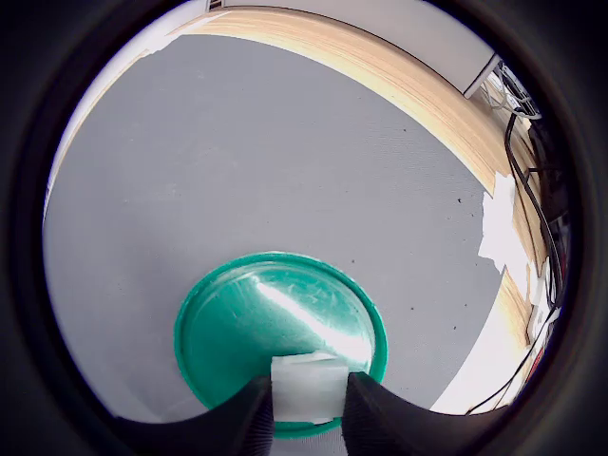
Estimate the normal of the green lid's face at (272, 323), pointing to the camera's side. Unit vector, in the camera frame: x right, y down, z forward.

(0.09, -0.24, -0.97)

